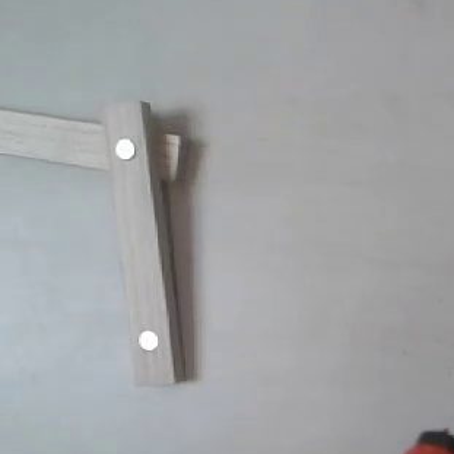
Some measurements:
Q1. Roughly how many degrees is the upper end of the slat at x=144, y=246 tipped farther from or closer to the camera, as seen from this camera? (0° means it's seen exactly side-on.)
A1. 2° farther.

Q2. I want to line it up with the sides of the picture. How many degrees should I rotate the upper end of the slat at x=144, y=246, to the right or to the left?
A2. Turn it 6° right.

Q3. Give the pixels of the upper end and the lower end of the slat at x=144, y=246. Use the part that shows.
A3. x=127, y=102 and x=159, y=385

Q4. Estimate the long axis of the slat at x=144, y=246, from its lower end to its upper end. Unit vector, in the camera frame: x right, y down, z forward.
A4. x=-0.08, y=-1.00, z=0.05

